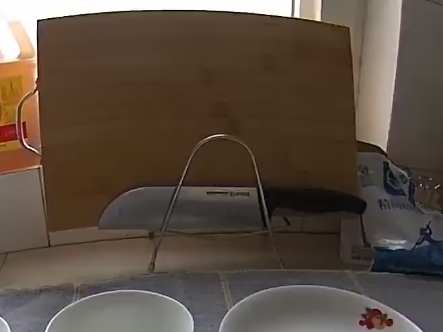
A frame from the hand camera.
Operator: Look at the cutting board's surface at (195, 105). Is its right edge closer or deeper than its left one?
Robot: Deeper
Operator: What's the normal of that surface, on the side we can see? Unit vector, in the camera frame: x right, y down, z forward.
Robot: x=0.22, y=-0.06, z=-0.97
